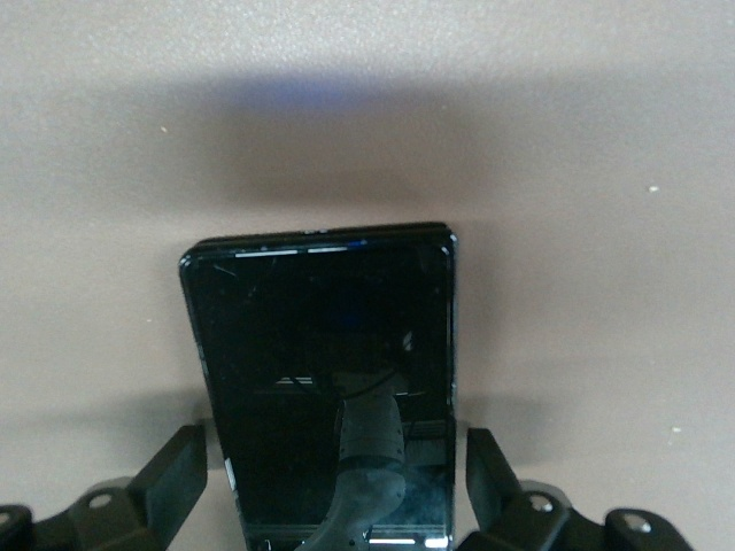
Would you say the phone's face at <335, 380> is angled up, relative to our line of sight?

no

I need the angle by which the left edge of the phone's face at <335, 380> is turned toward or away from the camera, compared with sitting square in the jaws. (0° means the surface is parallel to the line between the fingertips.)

away by 1 deg

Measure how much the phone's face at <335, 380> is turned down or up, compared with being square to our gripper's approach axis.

down by 14 deg

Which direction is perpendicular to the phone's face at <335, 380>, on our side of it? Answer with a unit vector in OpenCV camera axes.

x=-0.01, y=0.35, z=-0.94

